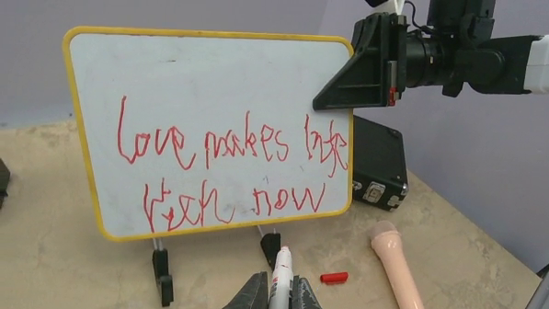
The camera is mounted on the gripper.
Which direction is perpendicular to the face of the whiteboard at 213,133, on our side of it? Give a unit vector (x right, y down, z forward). (0.27, 0.02, -0.96)
